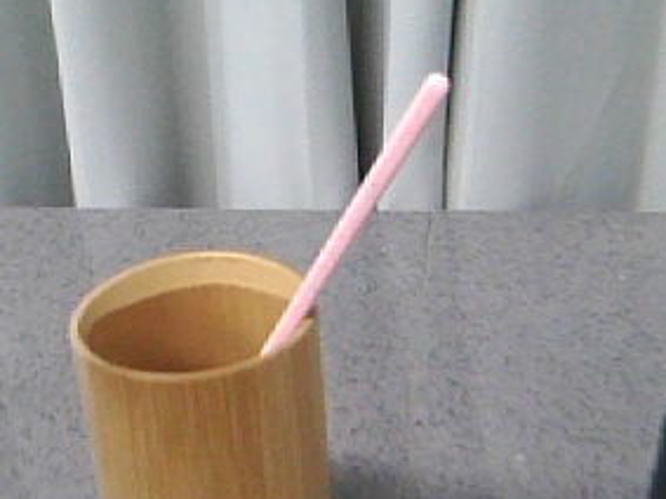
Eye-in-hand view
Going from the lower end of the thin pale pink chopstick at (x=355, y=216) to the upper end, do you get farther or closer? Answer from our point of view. Closer.
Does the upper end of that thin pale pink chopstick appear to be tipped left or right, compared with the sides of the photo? Right.
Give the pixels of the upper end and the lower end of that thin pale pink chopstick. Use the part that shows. (x=443, y=74) and (x=267, y=357)
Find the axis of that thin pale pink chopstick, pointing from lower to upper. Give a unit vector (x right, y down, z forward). [0.48, -0.76, -0.44]
